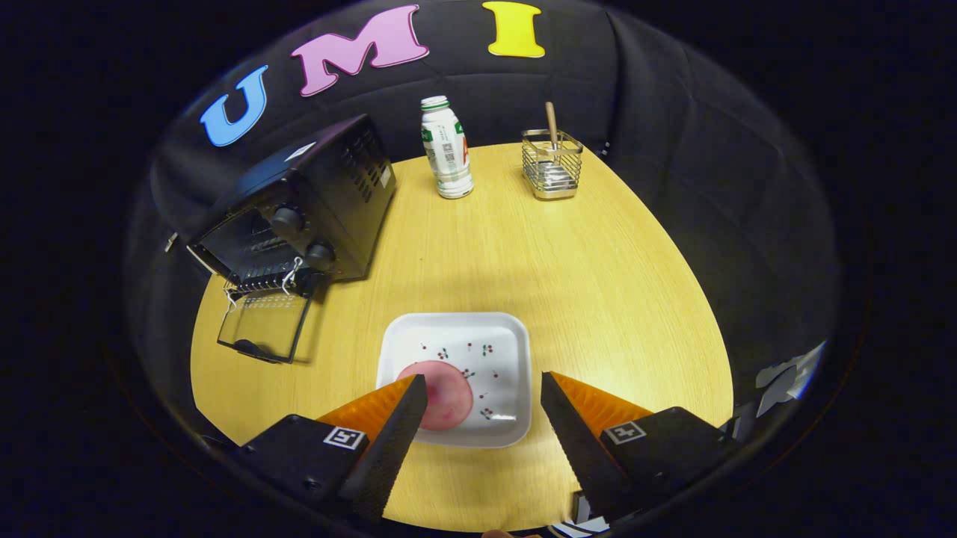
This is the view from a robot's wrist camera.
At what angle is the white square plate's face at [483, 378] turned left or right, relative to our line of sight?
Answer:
6° left
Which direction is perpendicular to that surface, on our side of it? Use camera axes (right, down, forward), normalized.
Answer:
(-0.12, -0.57, -0.81)
